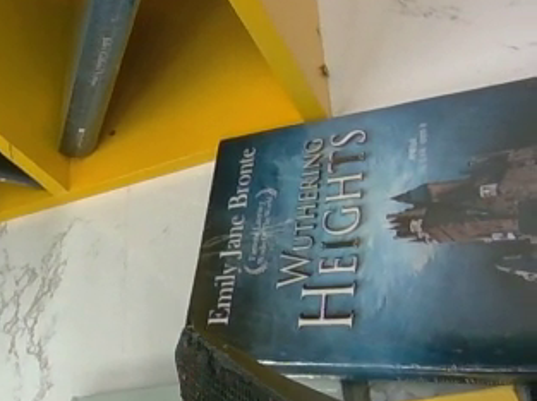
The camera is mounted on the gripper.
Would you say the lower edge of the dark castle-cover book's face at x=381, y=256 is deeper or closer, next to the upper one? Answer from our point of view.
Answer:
Closer.
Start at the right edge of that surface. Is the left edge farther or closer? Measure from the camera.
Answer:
Farther.
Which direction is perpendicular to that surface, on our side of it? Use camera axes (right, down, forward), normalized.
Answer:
x=-0.34, y=-0.58, z=-0.74
